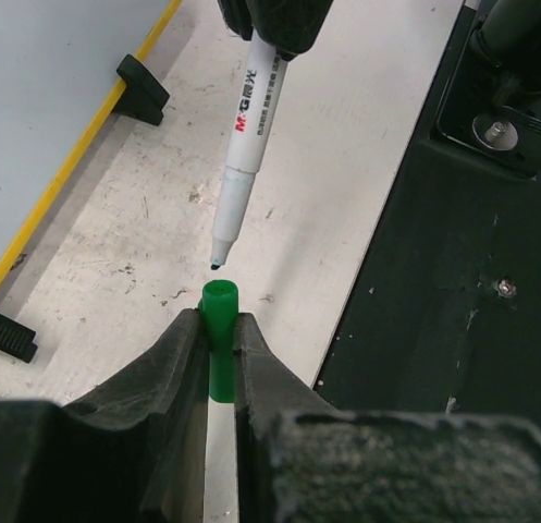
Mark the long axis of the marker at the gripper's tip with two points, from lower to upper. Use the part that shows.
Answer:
[216, 270] and [273, 37]
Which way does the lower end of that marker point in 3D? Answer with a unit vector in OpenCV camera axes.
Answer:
[-0.26, 0.87, 0.42]
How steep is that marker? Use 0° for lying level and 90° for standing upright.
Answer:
52°
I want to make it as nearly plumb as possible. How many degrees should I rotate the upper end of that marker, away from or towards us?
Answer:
turn it towards us by 38°
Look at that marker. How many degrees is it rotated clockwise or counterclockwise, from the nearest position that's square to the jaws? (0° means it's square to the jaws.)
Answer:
CW by 14°
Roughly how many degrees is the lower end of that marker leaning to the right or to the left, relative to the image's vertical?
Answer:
left by 14°
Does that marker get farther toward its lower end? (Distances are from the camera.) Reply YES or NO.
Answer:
YES
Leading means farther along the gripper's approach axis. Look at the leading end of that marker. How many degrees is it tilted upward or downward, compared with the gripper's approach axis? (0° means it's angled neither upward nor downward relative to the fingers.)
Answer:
up by 66°
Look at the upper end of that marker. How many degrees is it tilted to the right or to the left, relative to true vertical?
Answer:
right by 2°
